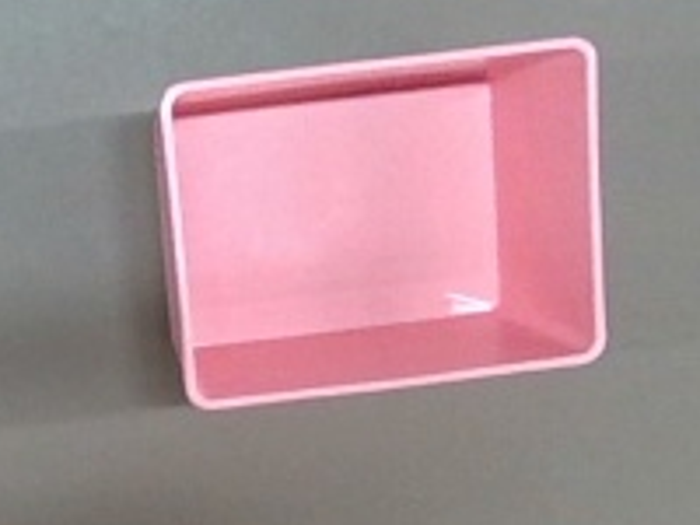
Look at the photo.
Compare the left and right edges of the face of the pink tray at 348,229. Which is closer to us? left
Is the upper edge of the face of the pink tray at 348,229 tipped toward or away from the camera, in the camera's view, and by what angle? 5 degrees toward
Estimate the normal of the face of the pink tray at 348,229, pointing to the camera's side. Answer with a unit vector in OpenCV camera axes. [0.29, 0.10, -0.95]
